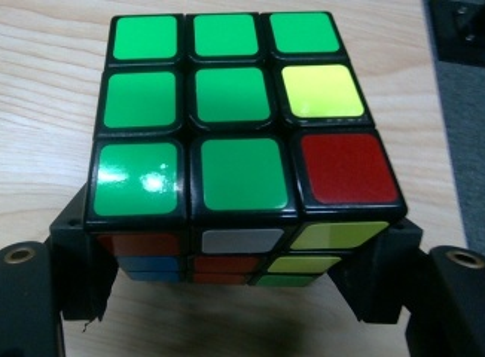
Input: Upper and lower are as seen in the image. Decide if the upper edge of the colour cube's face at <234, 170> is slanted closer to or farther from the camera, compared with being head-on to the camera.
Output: Farther.
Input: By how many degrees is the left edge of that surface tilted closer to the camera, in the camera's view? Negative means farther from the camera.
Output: 7
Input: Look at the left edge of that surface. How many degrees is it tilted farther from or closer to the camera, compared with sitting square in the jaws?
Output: Farther by 2 degrees.
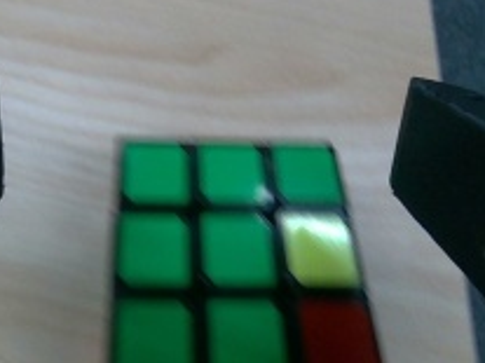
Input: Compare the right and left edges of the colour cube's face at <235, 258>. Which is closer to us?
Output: Left.
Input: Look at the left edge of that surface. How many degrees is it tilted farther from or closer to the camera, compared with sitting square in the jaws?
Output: Closer by 1 degree.
